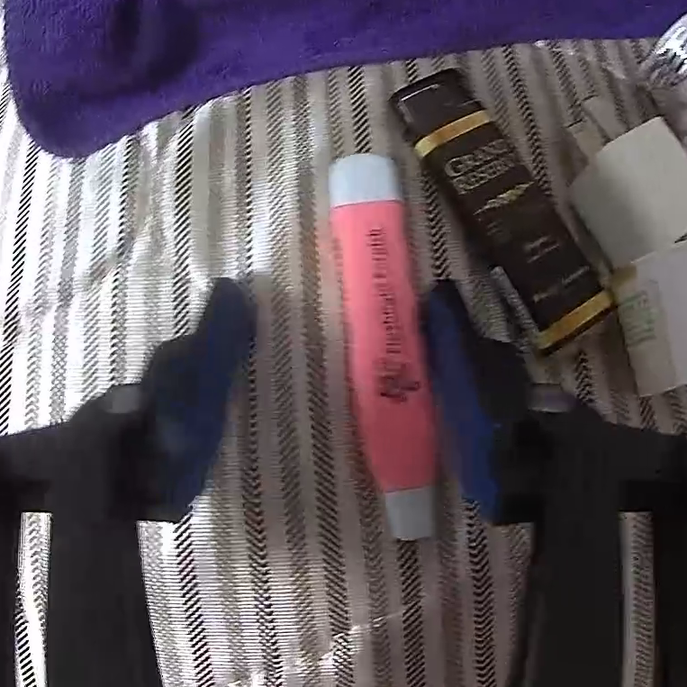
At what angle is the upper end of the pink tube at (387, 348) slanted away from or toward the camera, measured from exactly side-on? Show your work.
Ends: upper (360, 154); lower (411, 540)
Axis, lower to upper (right, down, forward): [-0.12, -0.99, 0.08]
Result: away by 4°
